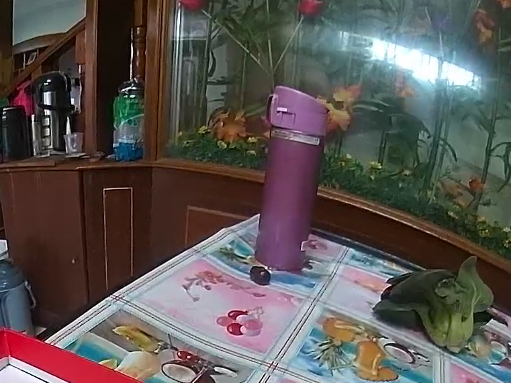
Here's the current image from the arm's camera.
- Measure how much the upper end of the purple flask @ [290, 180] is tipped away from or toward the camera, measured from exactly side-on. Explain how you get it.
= Ends: upper [303, 89]; lower [274, 272]
Axis, lower to upper (right, down, forward): [0.15, -0.97, -0.19]
Result: 9 degrees toward the camera
